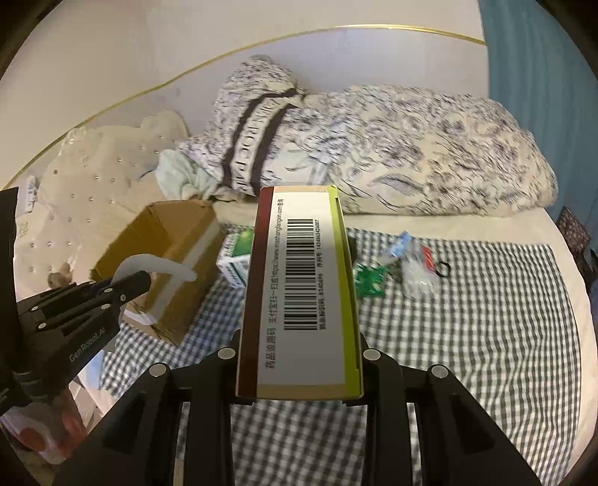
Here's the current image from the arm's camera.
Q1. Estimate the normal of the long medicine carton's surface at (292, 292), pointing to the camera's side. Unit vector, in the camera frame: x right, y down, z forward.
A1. (-0.03, -0.61, -0.80)

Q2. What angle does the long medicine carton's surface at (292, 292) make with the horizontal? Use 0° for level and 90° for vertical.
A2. 15 deg

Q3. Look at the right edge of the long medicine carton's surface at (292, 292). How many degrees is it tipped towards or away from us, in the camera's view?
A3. Towards us by 3 deg

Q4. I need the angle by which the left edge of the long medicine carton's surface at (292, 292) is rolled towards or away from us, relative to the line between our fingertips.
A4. Away from us by 2 deg

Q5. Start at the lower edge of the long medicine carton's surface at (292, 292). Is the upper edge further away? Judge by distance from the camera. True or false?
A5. True

